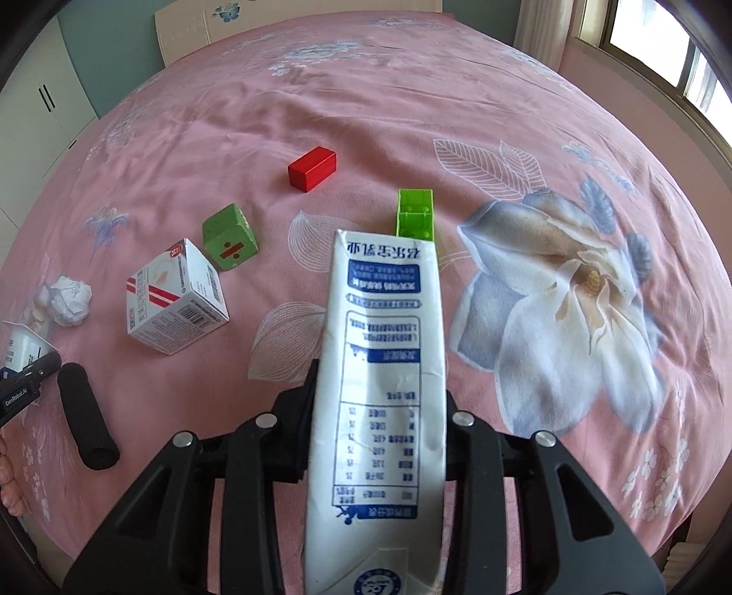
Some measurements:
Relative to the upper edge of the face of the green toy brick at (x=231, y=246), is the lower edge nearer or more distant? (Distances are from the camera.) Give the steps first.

Normal (right, down, forward): (0.45, 0.63, -0.63)
Result: more distant

